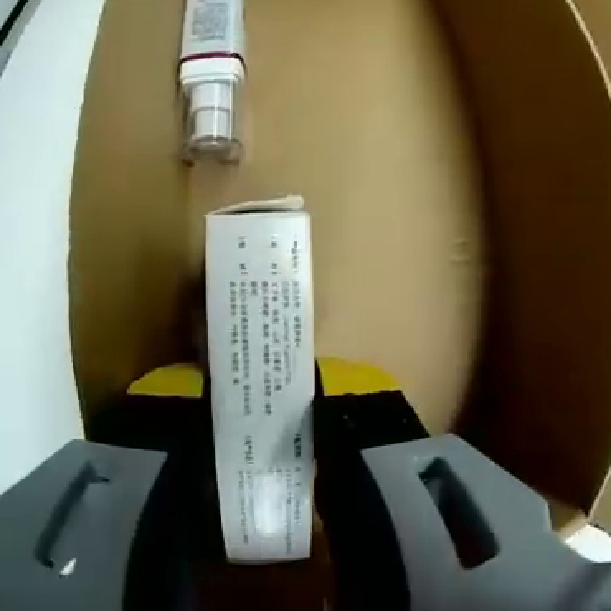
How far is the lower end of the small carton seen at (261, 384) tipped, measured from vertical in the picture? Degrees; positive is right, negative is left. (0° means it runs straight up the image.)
1

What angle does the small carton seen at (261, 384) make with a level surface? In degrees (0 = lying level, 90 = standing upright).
1 deg

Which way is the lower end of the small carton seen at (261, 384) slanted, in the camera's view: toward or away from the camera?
away from the camera

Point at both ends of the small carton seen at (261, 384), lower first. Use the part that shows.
(266, 563) and (258, 197)

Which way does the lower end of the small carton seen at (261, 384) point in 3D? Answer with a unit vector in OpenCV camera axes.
(0.02, 0.99, 0.11)

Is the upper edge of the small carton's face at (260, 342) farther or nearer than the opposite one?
nearer

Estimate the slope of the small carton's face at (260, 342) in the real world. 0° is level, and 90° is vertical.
8 deg

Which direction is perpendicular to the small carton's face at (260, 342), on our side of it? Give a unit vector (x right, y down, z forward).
(0.19, 0.13, -0.97)

